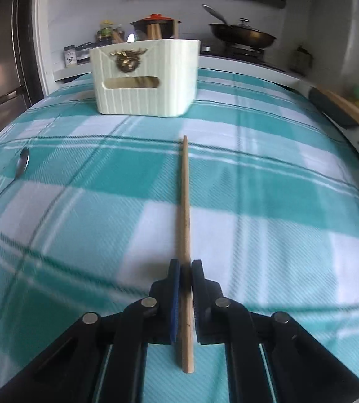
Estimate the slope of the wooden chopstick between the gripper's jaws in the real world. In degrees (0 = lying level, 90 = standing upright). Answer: 0 degrees.
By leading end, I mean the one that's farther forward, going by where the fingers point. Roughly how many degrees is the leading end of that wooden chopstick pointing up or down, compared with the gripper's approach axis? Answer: 39 degrees up.
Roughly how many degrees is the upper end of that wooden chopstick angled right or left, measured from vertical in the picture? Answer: 1 degree left.
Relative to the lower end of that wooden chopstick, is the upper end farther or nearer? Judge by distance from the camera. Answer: Farther.
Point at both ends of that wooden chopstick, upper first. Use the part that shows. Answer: (184, 135) and (187, 373)
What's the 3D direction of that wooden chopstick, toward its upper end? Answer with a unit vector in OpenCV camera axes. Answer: [0.01, -0.76, 0.65]
